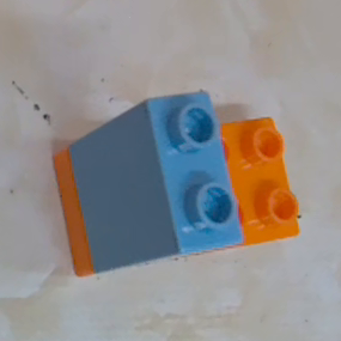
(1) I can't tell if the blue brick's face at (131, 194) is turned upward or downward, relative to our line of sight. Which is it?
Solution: down
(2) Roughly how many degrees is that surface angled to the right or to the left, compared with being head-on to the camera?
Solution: left by 58 degrees
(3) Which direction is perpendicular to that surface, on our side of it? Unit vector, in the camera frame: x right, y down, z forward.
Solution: x=-0.82, y=0.12, z=-0.56
